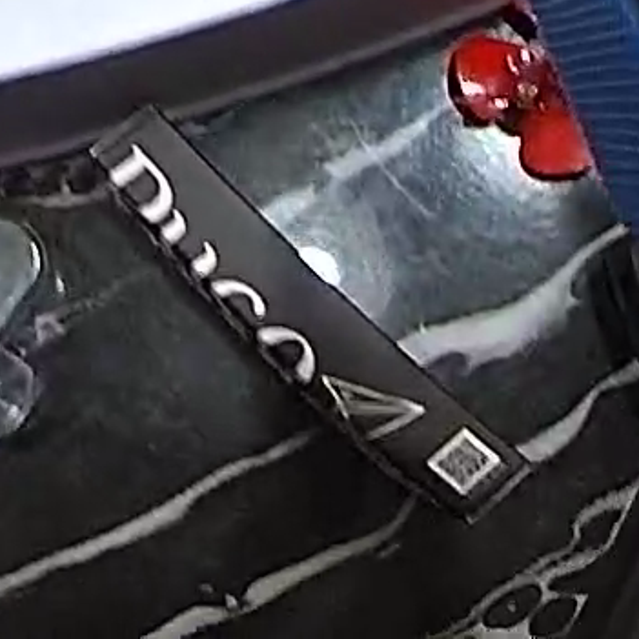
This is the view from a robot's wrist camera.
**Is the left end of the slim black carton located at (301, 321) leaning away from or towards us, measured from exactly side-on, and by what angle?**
0°.

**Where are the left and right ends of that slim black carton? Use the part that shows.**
(114, 129) and (499, 496)

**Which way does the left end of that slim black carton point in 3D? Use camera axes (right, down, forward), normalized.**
x=-0.69, y=-0.73, z=0.00

